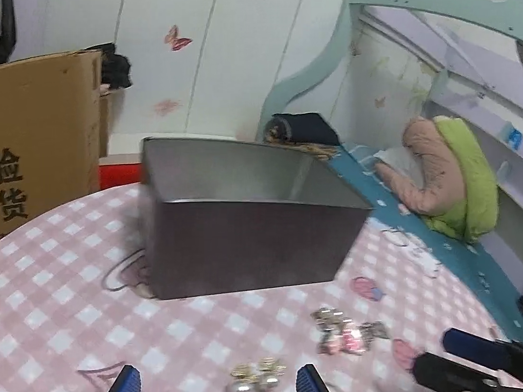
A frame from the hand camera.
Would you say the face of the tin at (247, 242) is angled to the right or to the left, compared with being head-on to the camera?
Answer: Right.
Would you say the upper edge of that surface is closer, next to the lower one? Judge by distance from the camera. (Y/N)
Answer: Y
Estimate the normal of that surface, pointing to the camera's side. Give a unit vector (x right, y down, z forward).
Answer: [0.38, 0.51, -0.77]
